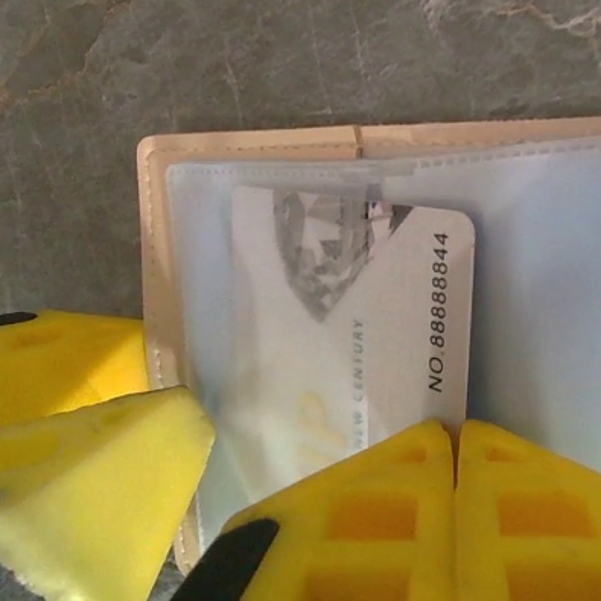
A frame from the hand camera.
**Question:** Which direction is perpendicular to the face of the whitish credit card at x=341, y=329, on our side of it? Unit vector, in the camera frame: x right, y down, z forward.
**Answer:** [-0.74, 0.19, -0.65]

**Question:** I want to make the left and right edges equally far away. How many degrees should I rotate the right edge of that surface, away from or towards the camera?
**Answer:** turn it 45° away from the camera

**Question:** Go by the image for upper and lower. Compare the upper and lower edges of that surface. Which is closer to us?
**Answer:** upper

